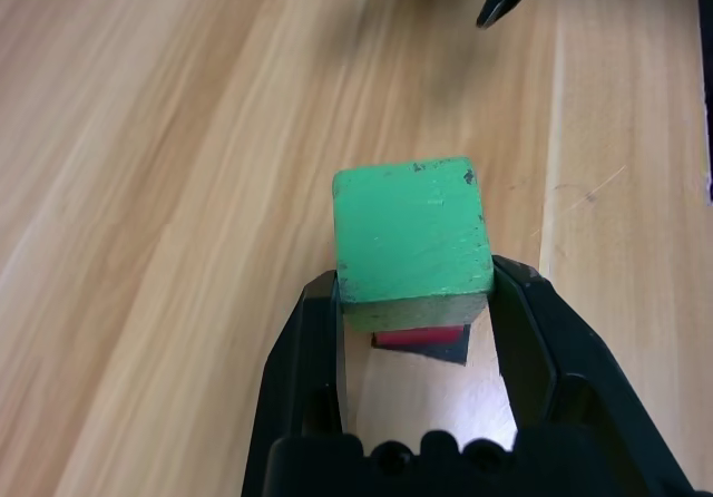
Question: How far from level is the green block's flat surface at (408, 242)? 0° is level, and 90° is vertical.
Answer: 1 deg

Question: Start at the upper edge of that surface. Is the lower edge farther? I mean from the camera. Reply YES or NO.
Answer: NO

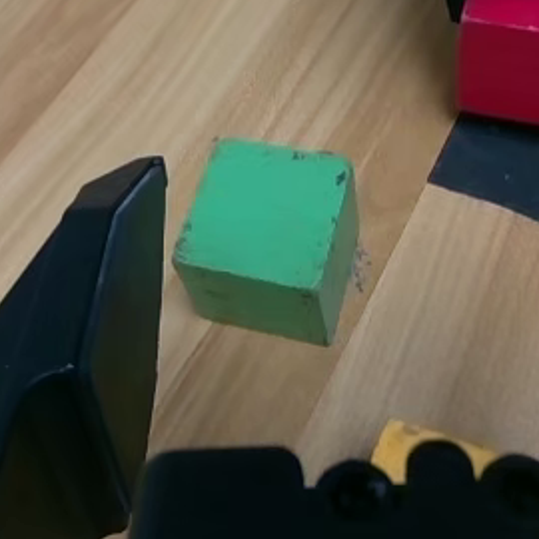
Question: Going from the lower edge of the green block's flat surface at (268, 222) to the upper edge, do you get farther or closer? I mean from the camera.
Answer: farther

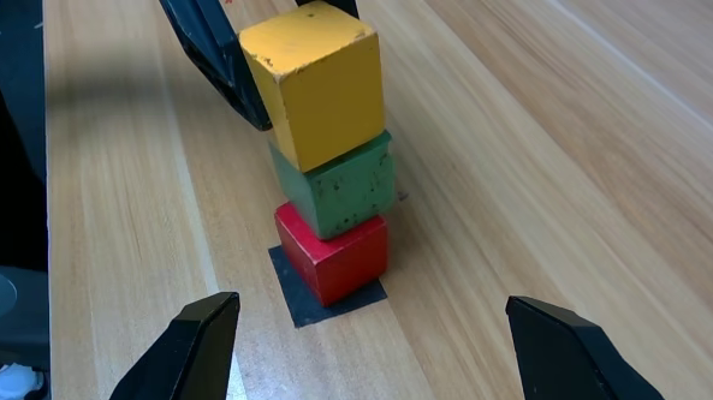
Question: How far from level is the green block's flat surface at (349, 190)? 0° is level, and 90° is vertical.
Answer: 89 deg

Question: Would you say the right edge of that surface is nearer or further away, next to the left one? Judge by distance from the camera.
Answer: further away

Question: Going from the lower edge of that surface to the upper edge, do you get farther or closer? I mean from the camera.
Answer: closer

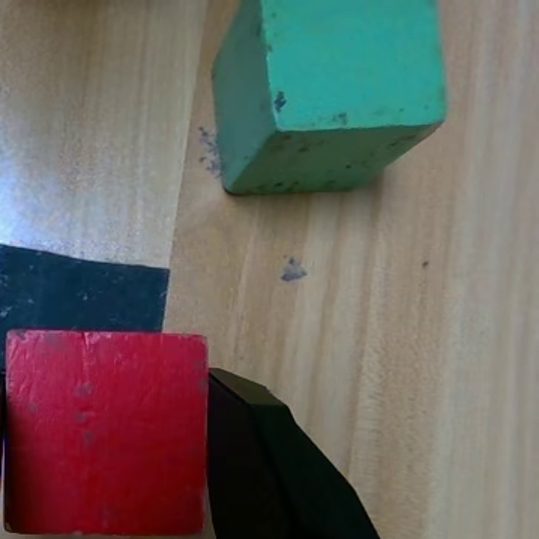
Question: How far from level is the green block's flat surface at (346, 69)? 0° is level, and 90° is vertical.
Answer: 5 deg

